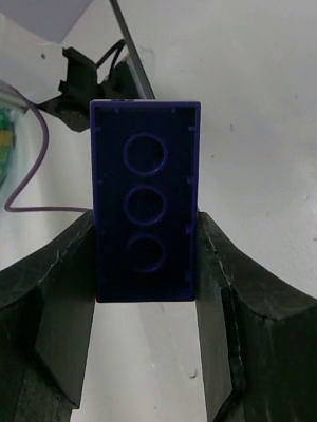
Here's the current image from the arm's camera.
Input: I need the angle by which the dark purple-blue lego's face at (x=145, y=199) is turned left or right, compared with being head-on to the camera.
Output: 0°
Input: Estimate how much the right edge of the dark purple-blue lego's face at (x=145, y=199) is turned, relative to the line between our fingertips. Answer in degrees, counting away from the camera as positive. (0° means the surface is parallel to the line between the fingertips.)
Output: 3
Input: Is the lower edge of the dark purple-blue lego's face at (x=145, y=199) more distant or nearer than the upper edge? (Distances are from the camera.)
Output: More distant
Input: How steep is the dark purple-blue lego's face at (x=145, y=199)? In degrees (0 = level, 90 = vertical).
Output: 55°
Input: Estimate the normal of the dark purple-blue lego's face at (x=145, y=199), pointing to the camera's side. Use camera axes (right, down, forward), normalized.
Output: x=0.04, y=0.30, z=-0.95
